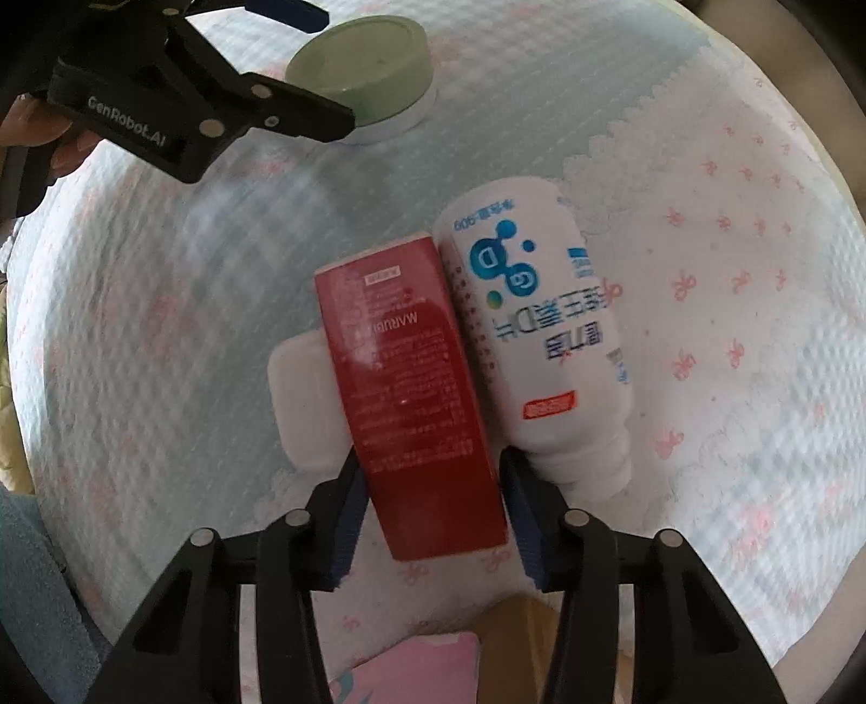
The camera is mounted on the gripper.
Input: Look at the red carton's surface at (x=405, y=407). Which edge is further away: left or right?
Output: Left
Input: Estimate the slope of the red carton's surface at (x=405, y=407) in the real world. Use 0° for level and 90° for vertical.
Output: 4 degrees
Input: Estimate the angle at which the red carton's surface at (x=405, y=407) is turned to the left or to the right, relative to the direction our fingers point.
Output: Left by 7 degrees
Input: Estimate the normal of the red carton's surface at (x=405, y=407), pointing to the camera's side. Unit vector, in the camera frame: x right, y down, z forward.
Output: x=-0.12, y=0.03, z=-0.99
